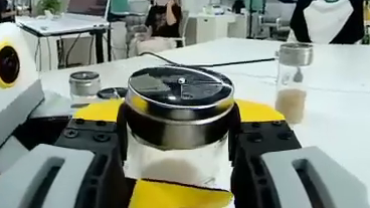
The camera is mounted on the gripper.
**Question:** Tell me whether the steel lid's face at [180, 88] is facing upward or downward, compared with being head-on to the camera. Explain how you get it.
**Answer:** Normal (right, down, forward): x=0.07, y=-0.83, z=-0.56
Result: Upward

